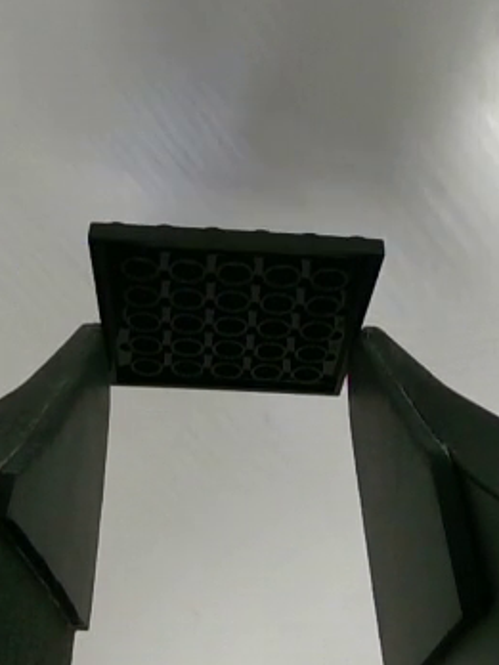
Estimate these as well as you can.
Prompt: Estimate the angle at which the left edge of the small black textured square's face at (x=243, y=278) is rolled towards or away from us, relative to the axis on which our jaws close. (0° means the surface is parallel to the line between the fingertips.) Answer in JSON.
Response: {"direction": "away", "degrees": 1}

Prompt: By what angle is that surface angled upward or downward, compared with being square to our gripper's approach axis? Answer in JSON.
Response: {"direction": "up", "degrees": 3}

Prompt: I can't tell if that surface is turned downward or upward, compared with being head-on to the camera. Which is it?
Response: down

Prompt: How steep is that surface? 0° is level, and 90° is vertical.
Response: 22°

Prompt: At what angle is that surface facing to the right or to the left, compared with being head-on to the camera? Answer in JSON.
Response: {"direction": "left", "degrees": 1}

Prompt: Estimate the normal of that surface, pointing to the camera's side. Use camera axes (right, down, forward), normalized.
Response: [-0.01, 0.81, -0.59]

